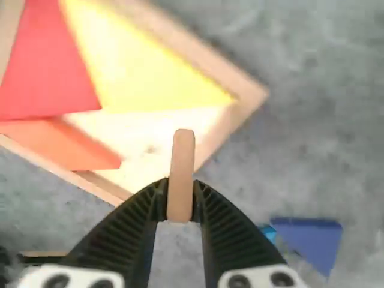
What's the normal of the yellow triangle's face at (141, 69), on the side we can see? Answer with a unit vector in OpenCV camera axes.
x=-0.06, y=0.59, z=-0.81

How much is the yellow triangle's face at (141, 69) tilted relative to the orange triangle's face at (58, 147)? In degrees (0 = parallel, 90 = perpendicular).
6 degrees

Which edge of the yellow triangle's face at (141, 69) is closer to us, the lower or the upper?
the upper edge

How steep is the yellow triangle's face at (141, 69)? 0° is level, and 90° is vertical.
3 degrees

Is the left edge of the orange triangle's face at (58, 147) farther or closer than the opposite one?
farther

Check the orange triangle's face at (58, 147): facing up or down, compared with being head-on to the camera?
down

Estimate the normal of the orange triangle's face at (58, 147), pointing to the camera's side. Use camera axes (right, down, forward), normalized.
x=-0.07, y=0.50, z=-0.86

